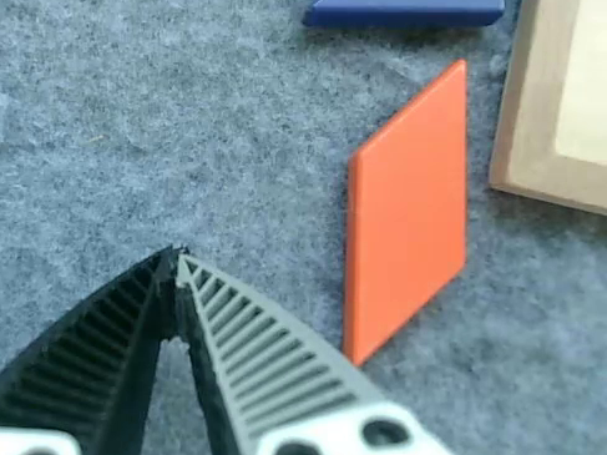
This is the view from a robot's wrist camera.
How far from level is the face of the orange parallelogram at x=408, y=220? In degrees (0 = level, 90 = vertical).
2 degrees.
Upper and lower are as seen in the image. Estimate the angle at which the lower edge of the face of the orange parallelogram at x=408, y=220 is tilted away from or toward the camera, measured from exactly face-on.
1 degree toward.
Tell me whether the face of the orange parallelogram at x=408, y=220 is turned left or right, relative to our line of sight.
Right.
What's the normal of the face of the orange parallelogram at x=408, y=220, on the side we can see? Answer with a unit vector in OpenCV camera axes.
(0.20, 0.01, -0.98)
